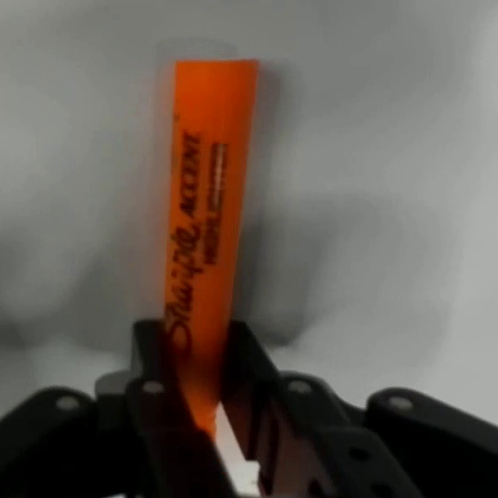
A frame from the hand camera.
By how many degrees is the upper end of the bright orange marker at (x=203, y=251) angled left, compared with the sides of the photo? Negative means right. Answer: -4
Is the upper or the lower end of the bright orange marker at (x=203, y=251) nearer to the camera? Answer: Upper
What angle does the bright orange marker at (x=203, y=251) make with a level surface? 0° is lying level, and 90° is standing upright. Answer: 1 degree
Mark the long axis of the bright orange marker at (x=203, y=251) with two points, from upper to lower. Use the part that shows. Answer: (x=217, y=60) and (x=189, y=432)
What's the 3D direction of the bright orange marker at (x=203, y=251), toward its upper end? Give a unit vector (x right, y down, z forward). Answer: [0.09, -0.95, -0.30]
